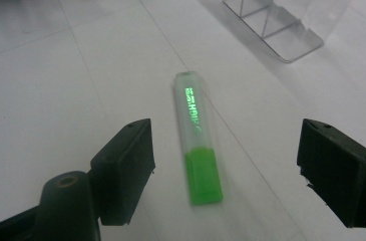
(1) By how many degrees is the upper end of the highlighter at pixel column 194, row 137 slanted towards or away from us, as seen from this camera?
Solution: Away from us by 33 deg
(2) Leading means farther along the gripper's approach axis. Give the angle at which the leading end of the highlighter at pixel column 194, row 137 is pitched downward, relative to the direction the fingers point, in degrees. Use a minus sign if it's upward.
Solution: -38
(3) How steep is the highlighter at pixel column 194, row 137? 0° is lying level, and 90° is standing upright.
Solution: 7 deg
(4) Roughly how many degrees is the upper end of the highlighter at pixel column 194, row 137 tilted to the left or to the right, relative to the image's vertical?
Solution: To the left by 10 deg
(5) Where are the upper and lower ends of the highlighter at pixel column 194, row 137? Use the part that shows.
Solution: column 183, row 72 and column 206, row 204
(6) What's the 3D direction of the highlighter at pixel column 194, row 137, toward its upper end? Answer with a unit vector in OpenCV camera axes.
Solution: [-0.12, -0.82, 0.57]
